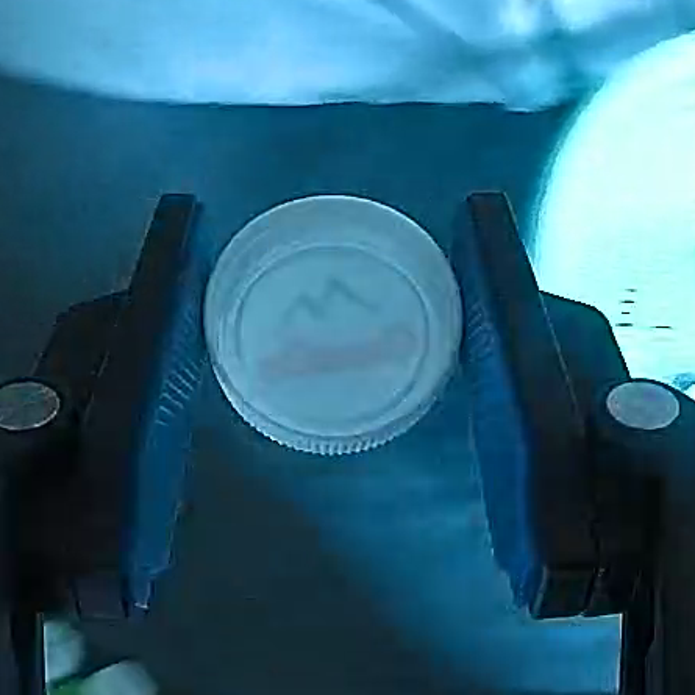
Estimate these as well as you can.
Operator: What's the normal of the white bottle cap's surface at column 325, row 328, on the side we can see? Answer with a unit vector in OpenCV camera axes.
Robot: [-0.02, -0.13, -0.99]
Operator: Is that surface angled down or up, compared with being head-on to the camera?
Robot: Up.
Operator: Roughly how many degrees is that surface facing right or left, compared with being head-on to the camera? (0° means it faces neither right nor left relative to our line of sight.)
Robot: Left by 3 deg.
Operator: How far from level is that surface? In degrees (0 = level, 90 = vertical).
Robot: 20 deg.
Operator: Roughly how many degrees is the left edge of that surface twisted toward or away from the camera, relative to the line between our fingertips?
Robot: Away by 4 deg.
